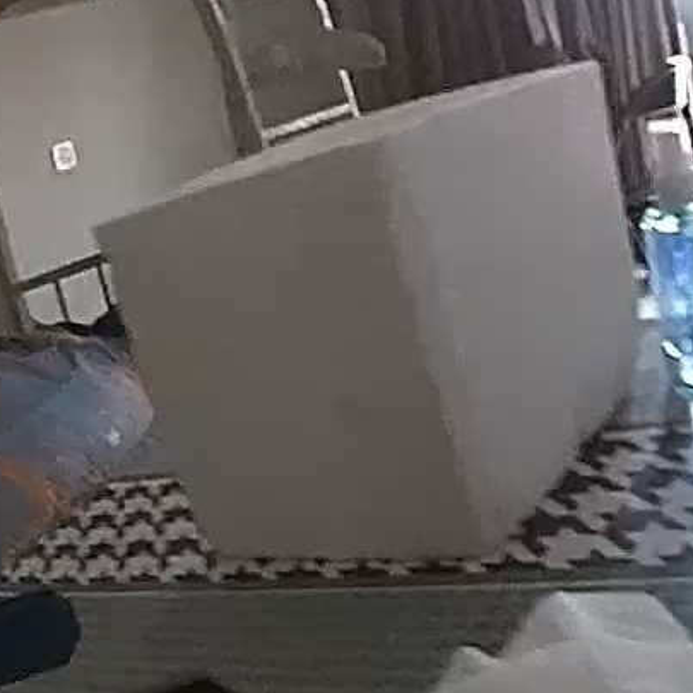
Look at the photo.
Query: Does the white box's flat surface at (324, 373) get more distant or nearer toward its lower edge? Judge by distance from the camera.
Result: More distant.
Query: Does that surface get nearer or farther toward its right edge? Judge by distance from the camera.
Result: Nearer.
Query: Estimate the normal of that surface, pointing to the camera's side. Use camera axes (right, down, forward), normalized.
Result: x=-0.57, y=0.40, z=-0.72
